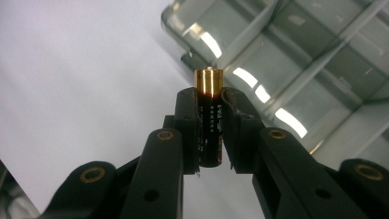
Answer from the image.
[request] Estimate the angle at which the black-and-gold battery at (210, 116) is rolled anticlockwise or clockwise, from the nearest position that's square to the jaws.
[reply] 3 degrees anticlockwise
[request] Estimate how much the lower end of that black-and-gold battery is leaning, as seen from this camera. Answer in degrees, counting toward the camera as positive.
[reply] -9
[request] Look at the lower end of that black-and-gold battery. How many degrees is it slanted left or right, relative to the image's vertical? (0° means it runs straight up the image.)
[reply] 2 degrees right
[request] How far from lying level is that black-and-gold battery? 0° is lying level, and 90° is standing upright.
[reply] 8 degrees
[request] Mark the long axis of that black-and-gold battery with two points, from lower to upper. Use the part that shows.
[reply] (212, 167) and (208, 67)
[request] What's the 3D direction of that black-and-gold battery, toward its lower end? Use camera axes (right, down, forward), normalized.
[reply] x=0.04, y=0.99, z=0.11
